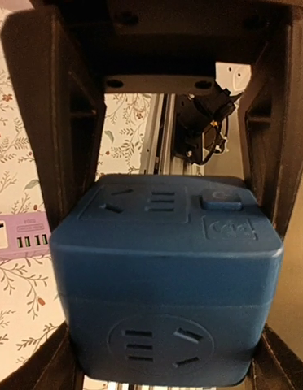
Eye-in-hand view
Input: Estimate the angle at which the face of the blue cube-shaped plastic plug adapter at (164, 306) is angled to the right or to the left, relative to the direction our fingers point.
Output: 4° left
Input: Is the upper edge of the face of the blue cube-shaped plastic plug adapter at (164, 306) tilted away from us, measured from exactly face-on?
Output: no
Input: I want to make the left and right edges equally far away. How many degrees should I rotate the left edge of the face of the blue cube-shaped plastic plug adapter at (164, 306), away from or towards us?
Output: turn it 5° towards us
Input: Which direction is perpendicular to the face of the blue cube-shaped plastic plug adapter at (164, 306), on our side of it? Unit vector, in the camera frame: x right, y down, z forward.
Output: [-0.10, 0.35, -0.93]
